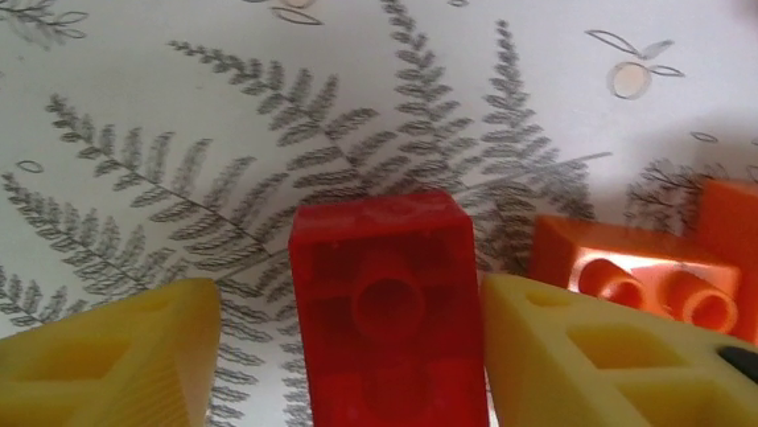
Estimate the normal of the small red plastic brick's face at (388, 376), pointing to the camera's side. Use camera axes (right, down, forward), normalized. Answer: (0.12, 0.22, -0.97)
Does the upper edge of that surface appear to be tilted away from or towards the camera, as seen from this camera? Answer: towards the camera
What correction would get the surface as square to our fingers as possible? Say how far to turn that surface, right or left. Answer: turn it 3° left
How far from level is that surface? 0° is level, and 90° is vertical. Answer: 4°
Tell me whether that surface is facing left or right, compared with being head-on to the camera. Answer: right
